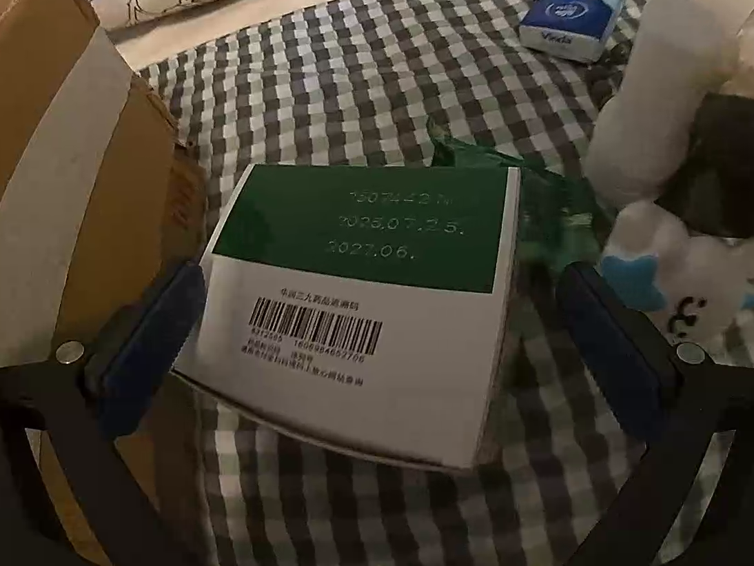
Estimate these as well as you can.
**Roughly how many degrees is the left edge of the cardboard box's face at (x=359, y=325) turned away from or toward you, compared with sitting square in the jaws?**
Away by 18°

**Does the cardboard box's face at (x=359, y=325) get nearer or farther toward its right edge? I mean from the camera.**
Nearer

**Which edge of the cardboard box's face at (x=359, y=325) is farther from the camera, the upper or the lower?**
Upper

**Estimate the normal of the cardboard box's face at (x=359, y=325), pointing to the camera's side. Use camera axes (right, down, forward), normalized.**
x=-0.30, y=-0.36, z=-0.88

